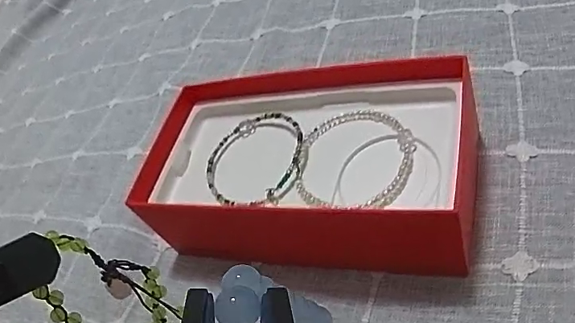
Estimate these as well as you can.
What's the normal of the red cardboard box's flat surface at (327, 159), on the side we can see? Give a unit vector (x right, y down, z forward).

[-0.38, -0.56, -0.74]

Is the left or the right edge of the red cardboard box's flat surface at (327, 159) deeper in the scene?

the left edge

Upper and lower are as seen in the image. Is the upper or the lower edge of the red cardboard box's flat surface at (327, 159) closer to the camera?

the lower edge

